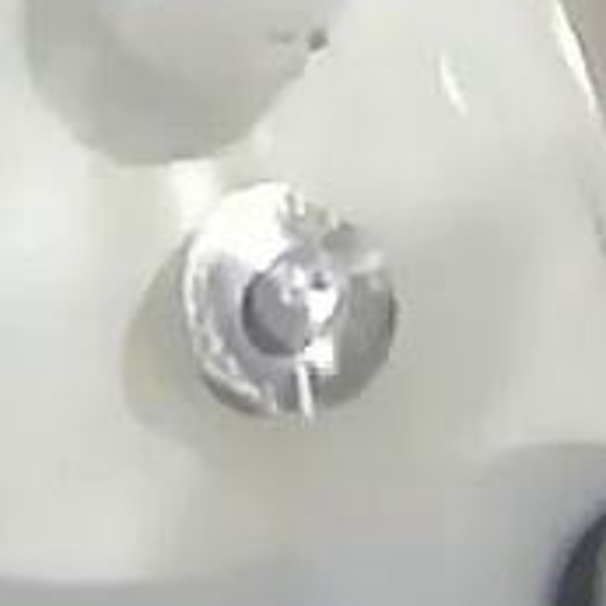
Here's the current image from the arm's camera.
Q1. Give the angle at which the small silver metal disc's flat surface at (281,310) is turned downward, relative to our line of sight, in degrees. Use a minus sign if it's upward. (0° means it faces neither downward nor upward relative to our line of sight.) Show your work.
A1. Normal (right, down, forward): x=0.11, y=-0.04, z=-0.99
Result: -2

